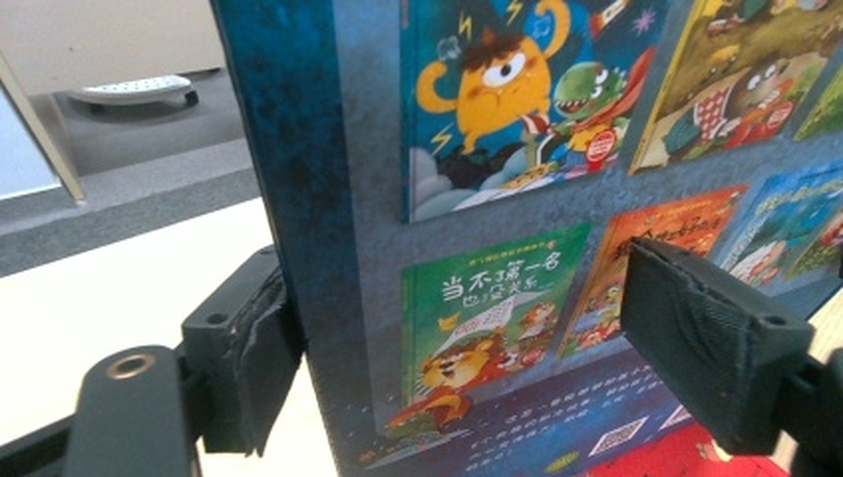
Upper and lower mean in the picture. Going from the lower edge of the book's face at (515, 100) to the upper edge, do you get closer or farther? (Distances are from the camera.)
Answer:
Closer.
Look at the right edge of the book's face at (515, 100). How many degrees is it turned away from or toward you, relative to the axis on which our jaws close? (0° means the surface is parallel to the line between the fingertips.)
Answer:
Away from me by 19 deg.
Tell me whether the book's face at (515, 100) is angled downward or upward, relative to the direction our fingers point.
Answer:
Downward.
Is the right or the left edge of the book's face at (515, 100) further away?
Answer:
The right edge.
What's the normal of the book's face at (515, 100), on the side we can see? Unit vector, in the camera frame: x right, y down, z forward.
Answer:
x=0.33, y=0.58, z=-0.75
